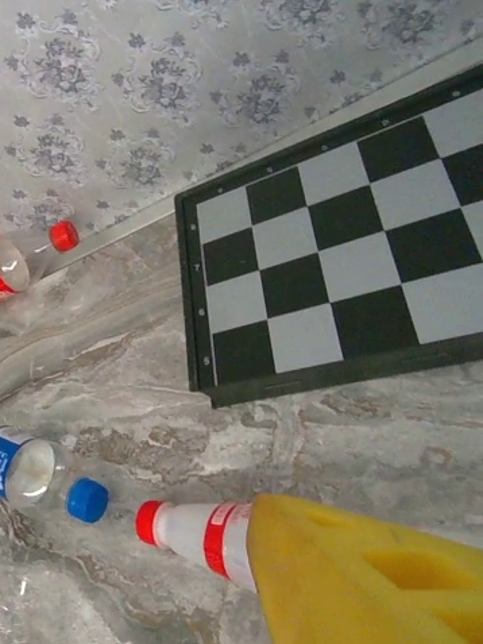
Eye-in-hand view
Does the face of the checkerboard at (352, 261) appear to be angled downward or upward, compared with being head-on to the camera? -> Upward.
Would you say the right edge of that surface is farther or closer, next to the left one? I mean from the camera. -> Closer.
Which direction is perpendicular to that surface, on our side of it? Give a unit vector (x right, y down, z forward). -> [-0.34, -0.40, -0.85]
